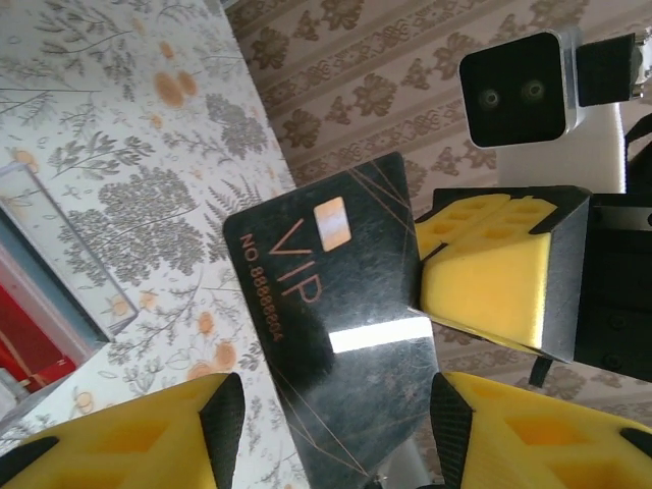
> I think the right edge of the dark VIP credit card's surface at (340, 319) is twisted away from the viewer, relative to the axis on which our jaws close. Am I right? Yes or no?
yes
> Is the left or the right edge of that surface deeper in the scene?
right
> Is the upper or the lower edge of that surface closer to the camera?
upper
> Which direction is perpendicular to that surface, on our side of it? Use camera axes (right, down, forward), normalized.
x=0.59, y=0.13, z=-0.80
